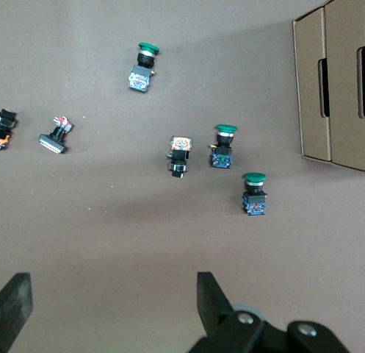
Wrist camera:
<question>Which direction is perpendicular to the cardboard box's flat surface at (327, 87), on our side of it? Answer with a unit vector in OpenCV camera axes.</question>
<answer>[-0.98, 0.17, -0.09]</answer>
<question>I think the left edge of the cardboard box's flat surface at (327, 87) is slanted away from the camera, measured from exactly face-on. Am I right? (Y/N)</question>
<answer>Y</answer>
